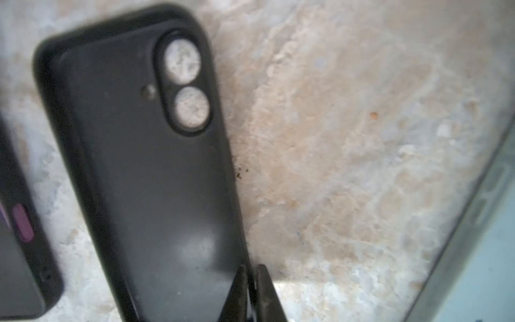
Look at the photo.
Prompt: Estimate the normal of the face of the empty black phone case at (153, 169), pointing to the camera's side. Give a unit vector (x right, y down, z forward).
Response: [-0.02, 0.15, -0.99]

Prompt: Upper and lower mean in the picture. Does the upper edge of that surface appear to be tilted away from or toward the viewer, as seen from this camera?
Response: toward the viewer

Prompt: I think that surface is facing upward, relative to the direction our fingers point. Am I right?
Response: yes

